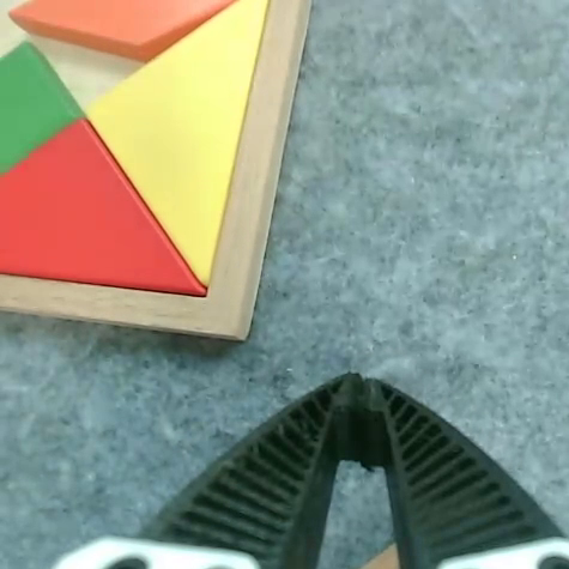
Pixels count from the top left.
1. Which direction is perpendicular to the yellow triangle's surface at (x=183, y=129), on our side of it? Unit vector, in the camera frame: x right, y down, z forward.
(-0.27, -0.23, -0.94)
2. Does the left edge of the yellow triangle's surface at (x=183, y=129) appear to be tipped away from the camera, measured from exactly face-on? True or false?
True.
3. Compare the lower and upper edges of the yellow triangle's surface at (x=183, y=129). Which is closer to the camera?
Lower.
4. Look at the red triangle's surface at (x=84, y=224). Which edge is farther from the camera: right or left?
Left.
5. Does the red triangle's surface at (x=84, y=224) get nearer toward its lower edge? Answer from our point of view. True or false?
True.
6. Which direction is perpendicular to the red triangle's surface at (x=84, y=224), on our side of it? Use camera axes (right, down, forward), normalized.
(-0.29, -0.20, -0.93)
